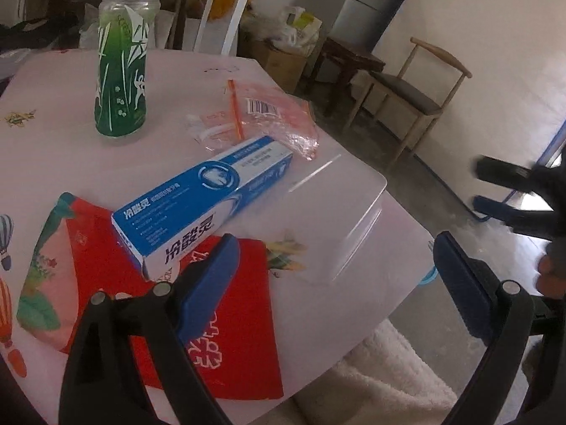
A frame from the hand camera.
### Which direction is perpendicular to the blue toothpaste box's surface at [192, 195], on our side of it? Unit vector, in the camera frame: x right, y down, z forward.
[0.30, -0.64, -0.71]

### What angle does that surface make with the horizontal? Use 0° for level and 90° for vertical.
2 deg

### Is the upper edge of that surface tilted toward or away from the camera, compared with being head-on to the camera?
Away

